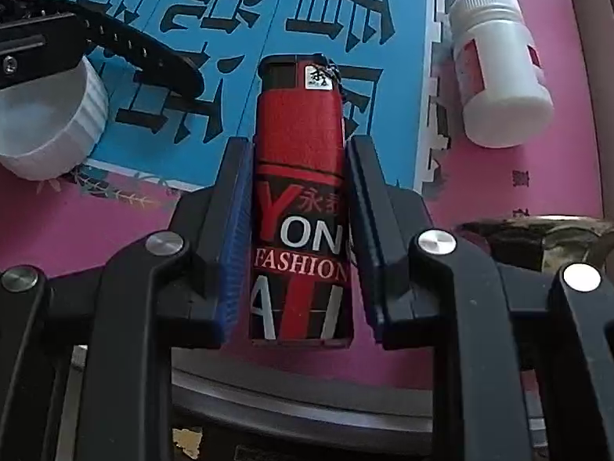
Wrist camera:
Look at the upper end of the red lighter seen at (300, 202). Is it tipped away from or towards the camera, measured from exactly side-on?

Away.

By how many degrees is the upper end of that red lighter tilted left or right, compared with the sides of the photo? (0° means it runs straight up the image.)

0°.

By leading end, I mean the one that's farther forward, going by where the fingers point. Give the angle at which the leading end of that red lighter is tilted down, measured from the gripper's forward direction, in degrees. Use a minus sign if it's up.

-39

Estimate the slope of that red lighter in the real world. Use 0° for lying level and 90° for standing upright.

4°.

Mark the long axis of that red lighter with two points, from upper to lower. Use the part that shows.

(301, 55) and (299, 347)

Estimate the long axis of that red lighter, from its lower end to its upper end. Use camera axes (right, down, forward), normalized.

(0.00, -0.98, 0.21)

